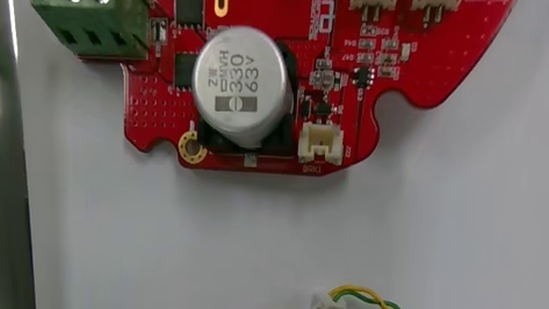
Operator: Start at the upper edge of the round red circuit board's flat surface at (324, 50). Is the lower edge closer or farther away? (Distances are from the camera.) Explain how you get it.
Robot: Normal (right, down, forward): [-0.13, -0.15, -0.98]
Result: Closer.
